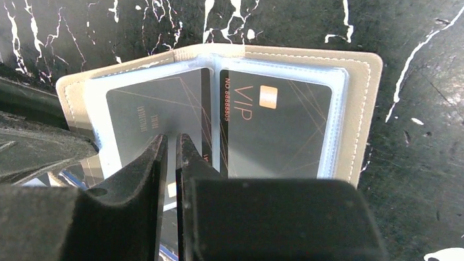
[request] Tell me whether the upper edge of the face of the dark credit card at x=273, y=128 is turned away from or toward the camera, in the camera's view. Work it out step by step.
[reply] Normal (right, down, forward): (-0.35, 0.39, -0.85)
Result: toward the camera
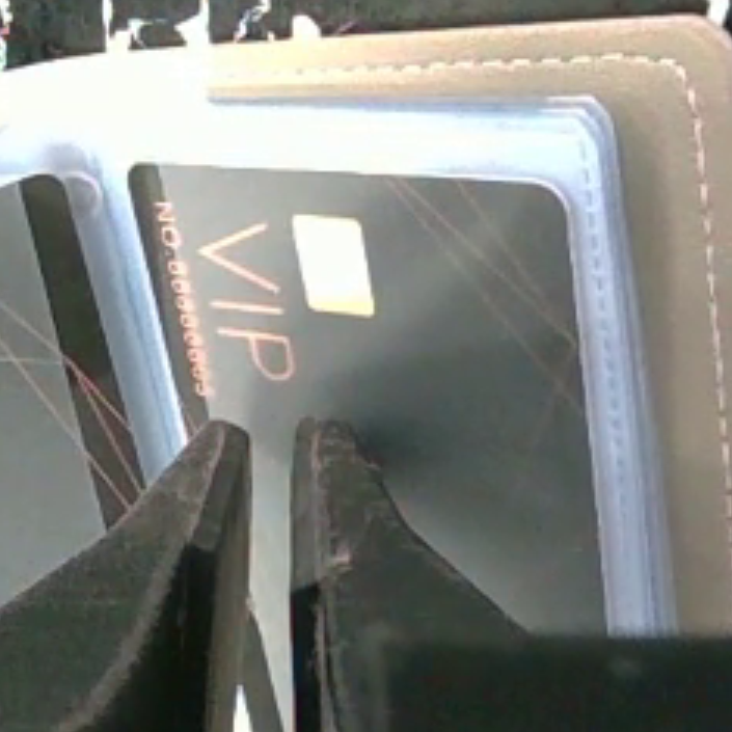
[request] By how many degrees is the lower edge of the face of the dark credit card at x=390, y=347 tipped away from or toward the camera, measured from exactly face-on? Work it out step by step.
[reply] Normal (right, down, forward): (-0.43, 0.48, -0.77)
Result: away from the camera by 31 degrees
